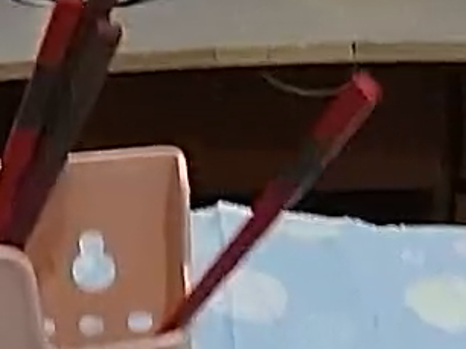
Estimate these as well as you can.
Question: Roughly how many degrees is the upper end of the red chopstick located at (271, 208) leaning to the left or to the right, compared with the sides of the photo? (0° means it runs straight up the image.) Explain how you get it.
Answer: Ends: upper (375, 79); lower (164, 335)
Result: to the right by 39°

